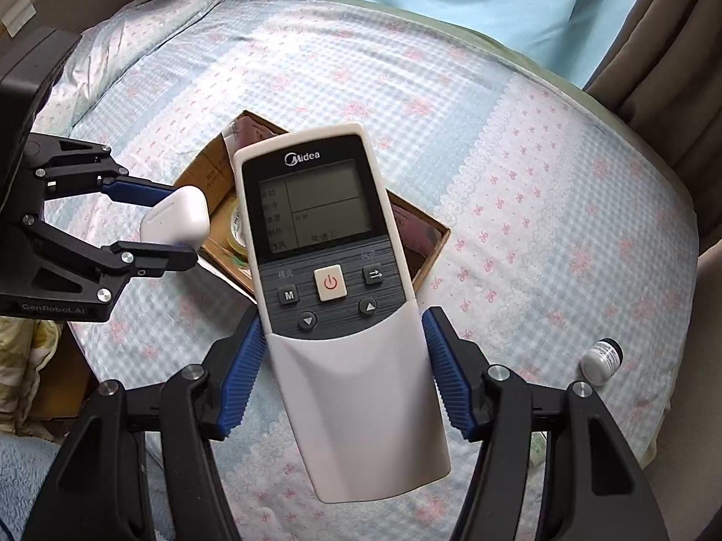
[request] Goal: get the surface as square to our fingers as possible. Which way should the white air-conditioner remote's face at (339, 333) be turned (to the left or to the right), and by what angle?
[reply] turn it 1 deg left
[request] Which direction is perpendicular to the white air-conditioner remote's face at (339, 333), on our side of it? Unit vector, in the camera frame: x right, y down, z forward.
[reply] [0.06, -0.11, -0.99]
